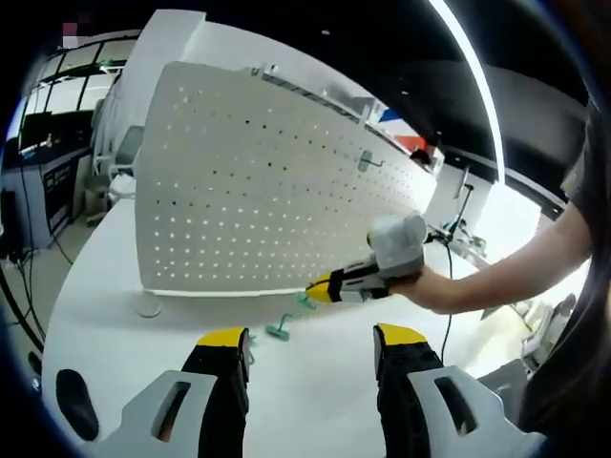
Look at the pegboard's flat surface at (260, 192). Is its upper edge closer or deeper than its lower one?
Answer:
closer
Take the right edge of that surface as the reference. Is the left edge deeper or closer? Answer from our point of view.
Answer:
closer
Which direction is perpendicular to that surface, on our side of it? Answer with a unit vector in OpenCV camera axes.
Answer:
x=0.46, y=0.46, z=-0.76
